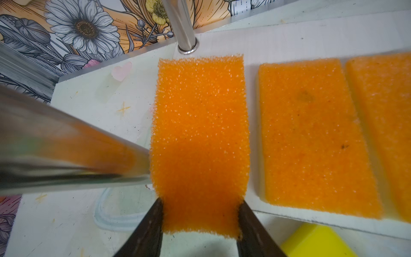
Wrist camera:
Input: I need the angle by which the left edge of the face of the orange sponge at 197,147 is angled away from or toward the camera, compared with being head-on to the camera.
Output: 3 degrees away from the camera
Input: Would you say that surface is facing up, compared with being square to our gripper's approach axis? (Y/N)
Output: Y
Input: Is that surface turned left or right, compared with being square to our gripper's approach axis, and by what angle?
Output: 4 degrees left
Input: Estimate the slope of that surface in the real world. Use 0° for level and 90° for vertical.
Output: 12 degrees
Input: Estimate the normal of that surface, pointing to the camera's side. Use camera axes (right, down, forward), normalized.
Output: [-0.01, -0.24, -0.97]
